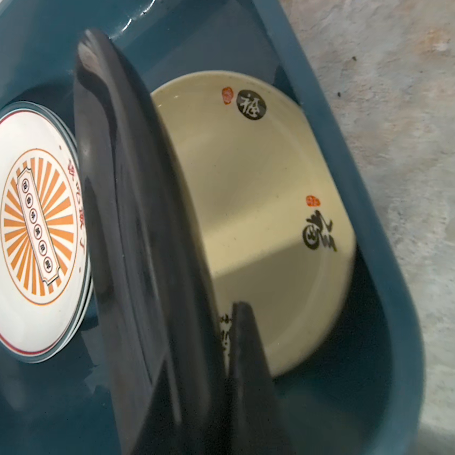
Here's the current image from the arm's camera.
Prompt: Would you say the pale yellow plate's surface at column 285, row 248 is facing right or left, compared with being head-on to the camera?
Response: left

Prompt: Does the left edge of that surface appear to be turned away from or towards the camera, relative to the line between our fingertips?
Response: away

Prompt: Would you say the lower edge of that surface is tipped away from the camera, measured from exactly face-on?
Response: yes

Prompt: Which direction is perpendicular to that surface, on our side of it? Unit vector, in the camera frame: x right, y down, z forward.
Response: x=-0.56, y=0.13, z=-0.82

